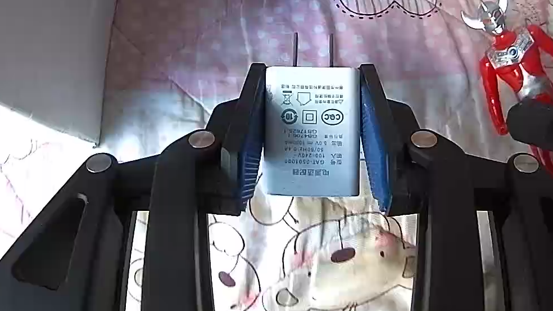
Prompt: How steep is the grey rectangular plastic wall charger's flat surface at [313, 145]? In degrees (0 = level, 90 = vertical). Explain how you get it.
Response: Normal (right, down, forward): [-0.16, 0.28, -0.95]
Up: [-0.03, -0.08, -1.00]
Result: 22°

